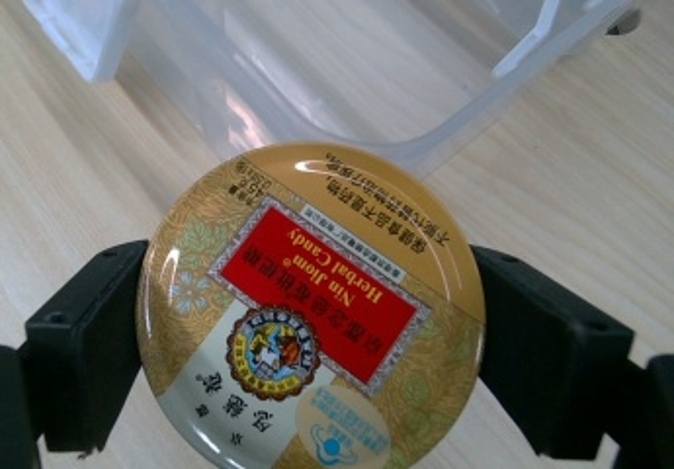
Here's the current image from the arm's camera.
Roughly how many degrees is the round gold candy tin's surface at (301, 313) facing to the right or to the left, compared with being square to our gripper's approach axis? 4° to the left
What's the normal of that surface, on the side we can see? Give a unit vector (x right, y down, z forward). [0.13, -0.19, -0.97]
